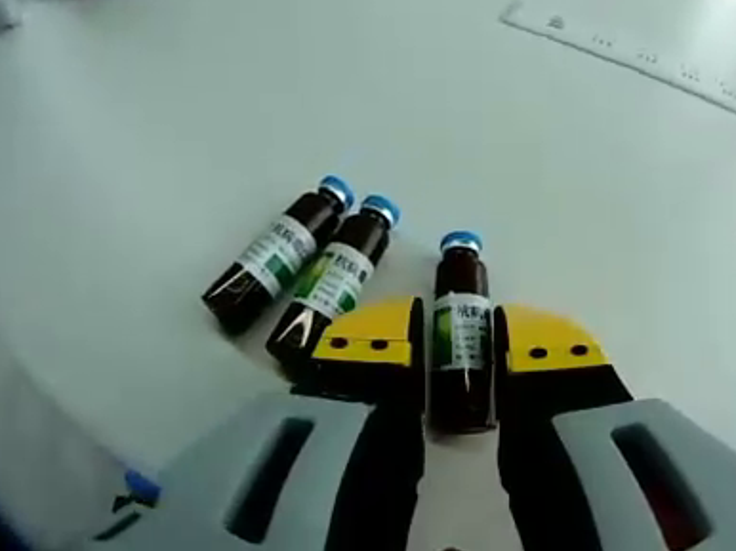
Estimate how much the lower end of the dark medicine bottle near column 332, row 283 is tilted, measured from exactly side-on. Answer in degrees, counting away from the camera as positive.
-21

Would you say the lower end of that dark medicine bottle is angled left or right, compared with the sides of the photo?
left

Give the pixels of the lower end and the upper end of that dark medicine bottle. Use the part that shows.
column 276, row 363 and column 390, row 201

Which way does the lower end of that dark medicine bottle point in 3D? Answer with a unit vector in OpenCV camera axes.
(-0.50, 0.77, -0.39)

